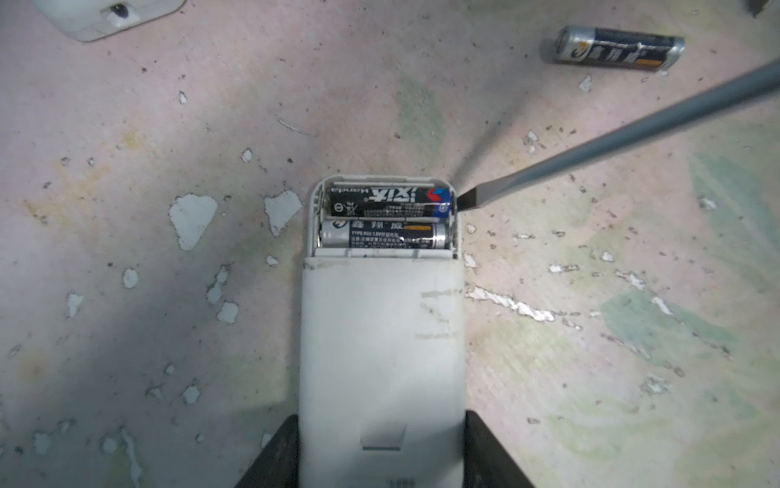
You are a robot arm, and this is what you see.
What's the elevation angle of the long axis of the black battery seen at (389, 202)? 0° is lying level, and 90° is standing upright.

1 degree

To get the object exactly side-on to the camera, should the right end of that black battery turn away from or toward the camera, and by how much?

turn it 2 degrees toward the camera

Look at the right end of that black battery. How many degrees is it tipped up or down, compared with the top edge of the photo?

1 degree down

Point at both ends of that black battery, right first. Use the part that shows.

(451, 203) and (328, 201)

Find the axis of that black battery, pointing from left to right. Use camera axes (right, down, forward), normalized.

x=1.00, y=0.01, z=0.03

